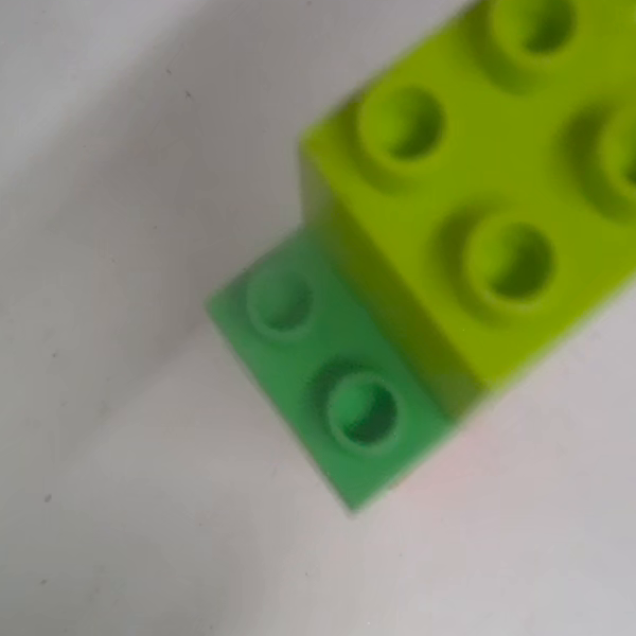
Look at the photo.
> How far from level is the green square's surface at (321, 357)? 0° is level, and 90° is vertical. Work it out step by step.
Normal (right, down, forward): x=-0.09, y=-0.15, z=-0.98
Up: x=-0.02, y=-0.29, z=-0.96
Result: 9°
